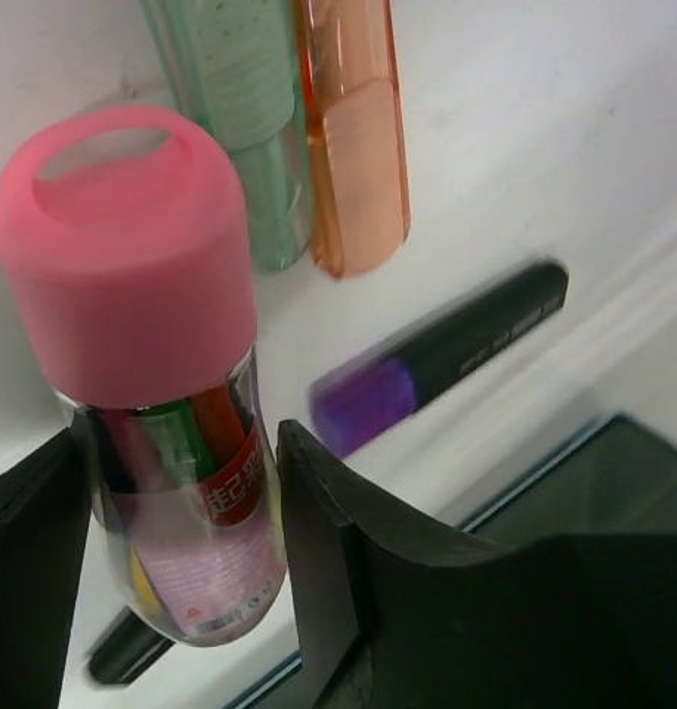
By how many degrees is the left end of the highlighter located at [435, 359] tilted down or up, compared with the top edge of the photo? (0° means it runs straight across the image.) 33° down
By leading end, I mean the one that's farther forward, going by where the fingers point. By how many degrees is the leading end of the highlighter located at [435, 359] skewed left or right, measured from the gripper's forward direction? 60° right
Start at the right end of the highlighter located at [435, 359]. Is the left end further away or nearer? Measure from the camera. nearer
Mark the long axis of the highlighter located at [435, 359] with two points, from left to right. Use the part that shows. [318, 435] and [567, 272]
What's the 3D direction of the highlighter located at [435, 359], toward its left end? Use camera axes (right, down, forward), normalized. [-0.79, 0.50, -0.36]
